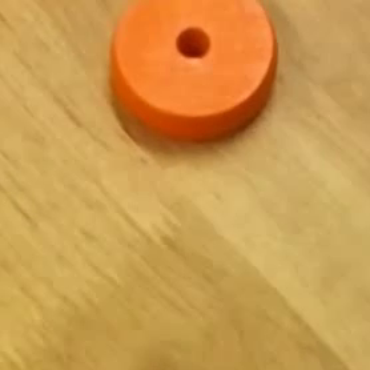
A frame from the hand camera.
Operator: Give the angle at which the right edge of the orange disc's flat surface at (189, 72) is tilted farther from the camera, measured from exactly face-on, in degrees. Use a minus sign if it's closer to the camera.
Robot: 0
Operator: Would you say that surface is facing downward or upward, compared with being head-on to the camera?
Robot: up
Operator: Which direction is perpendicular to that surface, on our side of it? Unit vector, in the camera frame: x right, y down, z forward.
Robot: x=0.00, y=-0.44, z=-0.90
